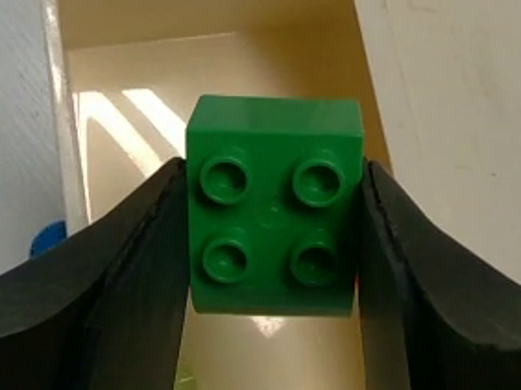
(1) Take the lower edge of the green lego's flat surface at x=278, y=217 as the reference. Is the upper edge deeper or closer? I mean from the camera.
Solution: Closer
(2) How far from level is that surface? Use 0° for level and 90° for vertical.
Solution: 31 deg
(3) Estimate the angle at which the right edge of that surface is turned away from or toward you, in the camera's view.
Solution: 3 deg toward
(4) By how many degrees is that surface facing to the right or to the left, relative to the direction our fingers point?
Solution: 1 deg left
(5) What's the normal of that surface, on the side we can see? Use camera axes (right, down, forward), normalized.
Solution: (-0.08, 0.34, -0.94)
